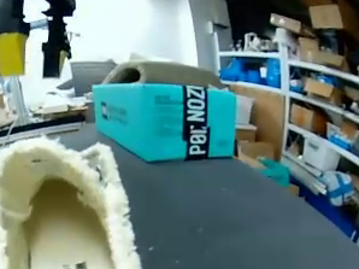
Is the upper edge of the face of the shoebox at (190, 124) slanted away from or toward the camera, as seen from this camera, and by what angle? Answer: 12 degrees toward
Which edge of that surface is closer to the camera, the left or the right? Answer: Left
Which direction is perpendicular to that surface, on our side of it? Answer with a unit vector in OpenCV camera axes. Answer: x=0.53, y=0.21, z=-0.82
